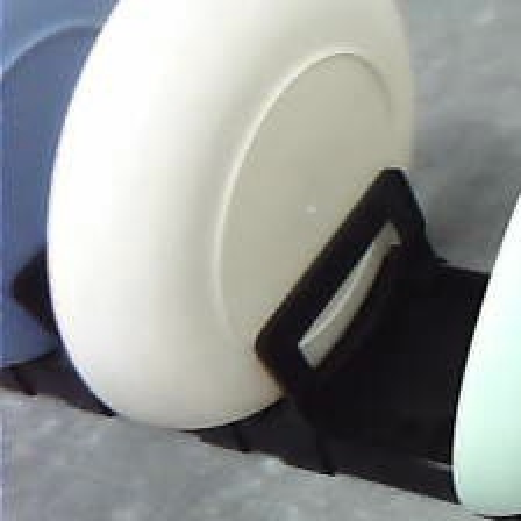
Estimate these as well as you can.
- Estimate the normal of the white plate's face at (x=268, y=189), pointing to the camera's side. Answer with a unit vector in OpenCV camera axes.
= (0.81, 0.34, -0.47)
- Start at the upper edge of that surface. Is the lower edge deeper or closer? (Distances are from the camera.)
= Deeper.
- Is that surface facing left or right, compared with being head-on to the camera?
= Right.
